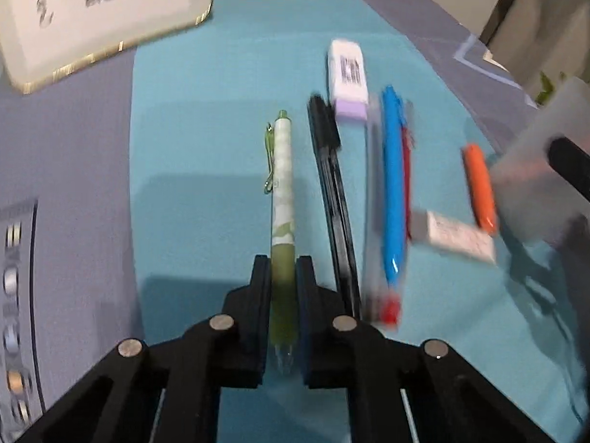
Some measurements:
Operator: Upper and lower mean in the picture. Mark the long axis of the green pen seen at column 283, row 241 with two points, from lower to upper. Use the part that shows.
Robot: column 286, row 371 and column 280, row 110
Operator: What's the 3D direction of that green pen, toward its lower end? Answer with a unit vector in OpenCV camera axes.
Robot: x=0.04, y=0.90, z=-0.44
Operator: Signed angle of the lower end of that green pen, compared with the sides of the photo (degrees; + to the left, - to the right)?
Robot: -1
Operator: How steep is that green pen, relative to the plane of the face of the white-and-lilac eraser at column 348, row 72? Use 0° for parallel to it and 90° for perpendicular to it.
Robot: 7°.
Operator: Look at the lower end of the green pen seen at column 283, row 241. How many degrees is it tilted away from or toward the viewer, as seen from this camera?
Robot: Toward the viewer by 28°.
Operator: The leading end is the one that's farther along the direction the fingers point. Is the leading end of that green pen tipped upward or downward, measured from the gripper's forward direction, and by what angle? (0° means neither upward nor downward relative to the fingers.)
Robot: Upward by 42°.
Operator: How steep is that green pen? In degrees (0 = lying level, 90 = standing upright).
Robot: 2°.
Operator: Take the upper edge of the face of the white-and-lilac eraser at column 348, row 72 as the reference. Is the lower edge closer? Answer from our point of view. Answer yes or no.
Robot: Yes.
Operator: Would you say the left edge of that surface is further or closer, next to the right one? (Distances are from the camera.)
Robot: Closer.
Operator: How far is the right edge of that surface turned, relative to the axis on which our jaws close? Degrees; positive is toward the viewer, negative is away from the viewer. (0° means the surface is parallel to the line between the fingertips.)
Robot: -5
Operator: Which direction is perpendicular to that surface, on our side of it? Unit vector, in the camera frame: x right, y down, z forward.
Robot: x=0.13, y=-0.34, z=-0.93
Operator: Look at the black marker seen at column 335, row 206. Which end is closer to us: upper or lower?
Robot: The lower end.
